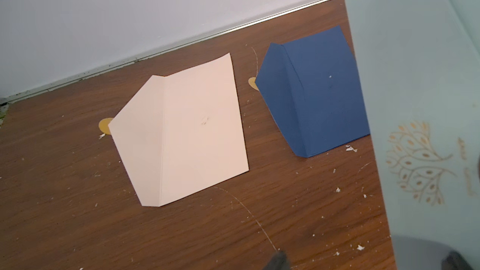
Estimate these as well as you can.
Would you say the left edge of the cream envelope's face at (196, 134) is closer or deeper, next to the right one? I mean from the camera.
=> deeper
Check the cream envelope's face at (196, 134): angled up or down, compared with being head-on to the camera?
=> up
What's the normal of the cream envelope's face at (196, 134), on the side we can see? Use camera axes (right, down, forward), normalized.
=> (-0.43, -0.50, -0.75)
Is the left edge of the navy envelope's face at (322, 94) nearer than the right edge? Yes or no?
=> no
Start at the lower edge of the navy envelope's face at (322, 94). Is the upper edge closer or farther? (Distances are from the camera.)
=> farther
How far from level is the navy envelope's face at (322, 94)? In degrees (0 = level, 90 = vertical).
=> 0°
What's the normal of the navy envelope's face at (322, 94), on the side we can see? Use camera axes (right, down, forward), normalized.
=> (-0.44, -0.49, -0.75)
